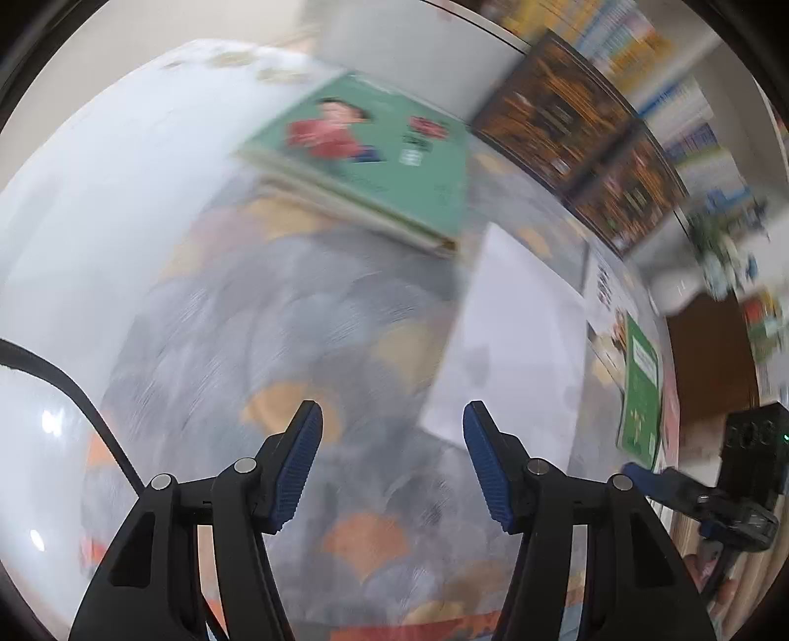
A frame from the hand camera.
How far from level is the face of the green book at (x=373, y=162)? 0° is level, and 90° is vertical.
3°
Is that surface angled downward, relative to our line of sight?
Nope
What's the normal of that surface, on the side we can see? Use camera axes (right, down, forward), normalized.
[0.43, -0.36, -0.83]
